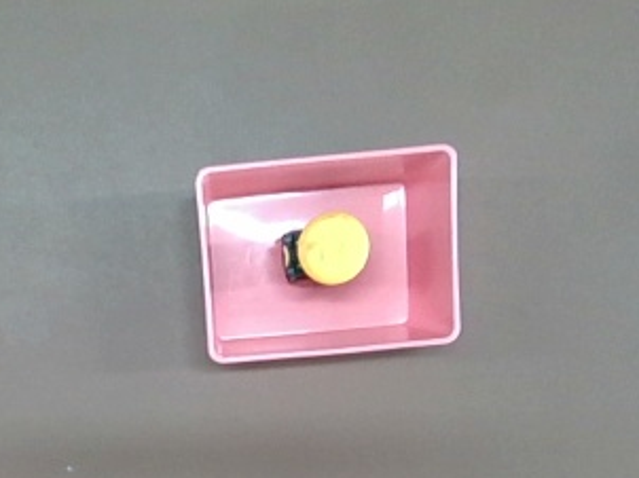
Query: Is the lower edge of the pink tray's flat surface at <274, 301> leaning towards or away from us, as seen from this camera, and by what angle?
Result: 0°
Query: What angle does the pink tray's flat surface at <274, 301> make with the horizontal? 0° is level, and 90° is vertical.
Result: 2°
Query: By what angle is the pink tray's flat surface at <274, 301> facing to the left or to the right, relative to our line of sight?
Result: to the right by 8°
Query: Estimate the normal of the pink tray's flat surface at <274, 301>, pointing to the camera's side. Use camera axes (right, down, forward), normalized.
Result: [0.18, -0.06, -0.98]
